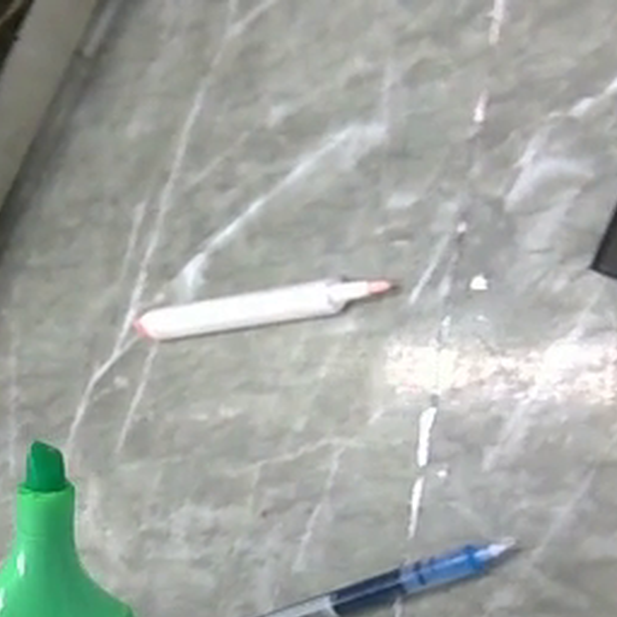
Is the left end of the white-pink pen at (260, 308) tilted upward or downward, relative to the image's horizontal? Down.
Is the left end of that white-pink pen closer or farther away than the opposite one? Farther away.
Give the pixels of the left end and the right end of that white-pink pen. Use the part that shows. (136, 330) and (391, 285)
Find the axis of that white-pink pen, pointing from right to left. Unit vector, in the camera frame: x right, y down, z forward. x=-0.85, y=0.12, z=0.52
